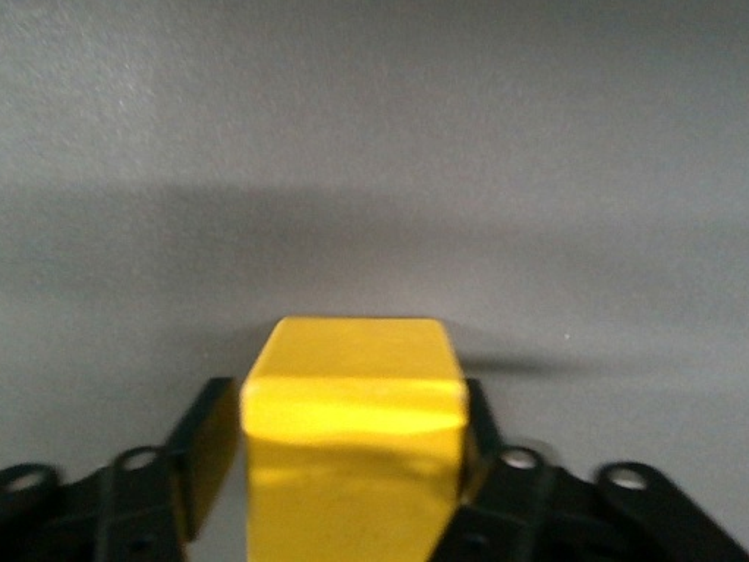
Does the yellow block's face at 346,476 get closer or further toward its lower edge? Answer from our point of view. Further
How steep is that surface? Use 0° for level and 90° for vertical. 3 degrees
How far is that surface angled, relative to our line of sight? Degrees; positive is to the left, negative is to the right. -1
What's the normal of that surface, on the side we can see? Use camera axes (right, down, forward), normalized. x=0.05, y=0.22, z=-0.97
